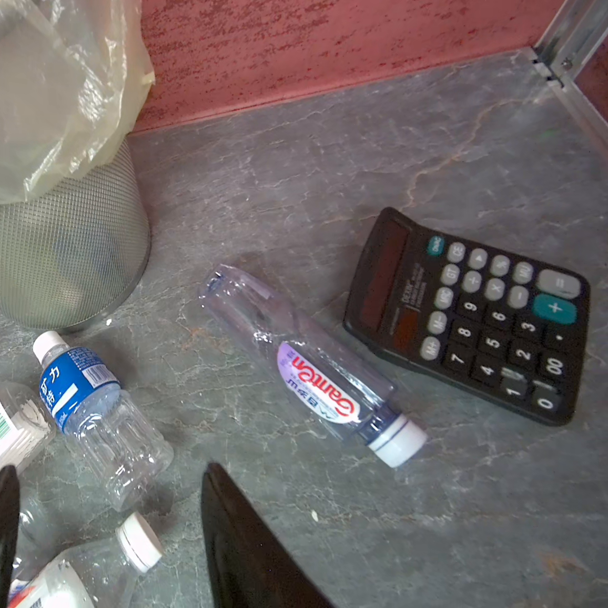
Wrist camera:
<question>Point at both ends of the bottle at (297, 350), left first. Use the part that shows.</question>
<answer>(209, 273) and (414, 453)</answer>
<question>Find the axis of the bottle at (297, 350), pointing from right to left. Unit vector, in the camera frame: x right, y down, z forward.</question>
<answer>[-0.75, -0.62, 0.24]</answer>
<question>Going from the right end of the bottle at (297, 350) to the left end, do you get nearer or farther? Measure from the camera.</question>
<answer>farther</answer>
